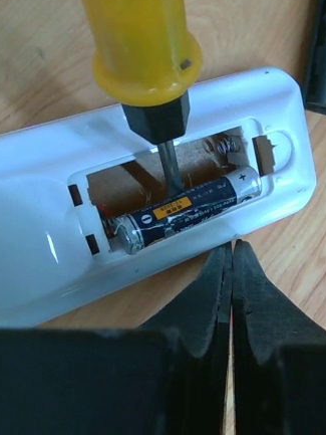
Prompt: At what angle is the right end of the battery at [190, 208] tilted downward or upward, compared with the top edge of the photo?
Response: upward by 24°

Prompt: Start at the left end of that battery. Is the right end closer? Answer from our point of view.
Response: no

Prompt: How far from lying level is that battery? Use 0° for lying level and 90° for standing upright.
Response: 4°

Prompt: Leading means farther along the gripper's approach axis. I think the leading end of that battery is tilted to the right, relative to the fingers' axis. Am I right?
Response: yes

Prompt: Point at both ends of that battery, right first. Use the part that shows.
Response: [259, 177] and [119, 240]

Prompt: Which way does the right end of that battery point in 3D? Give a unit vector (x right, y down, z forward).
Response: x=0.87, y=-0.39, z=0.30

